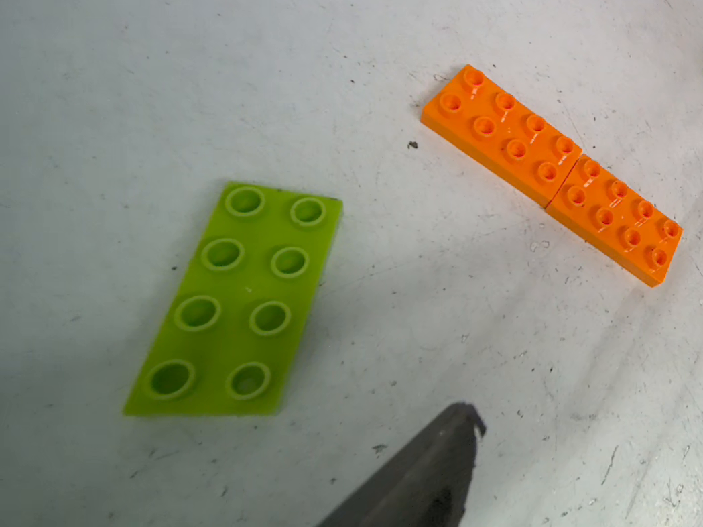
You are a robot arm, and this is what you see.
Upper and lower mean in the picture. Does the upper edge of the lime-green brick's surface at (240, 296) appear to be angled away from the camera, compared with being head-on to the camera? yes
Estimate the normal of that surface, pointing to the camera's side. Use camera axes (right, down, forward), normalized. [-0.01, -0.26, -0.97]
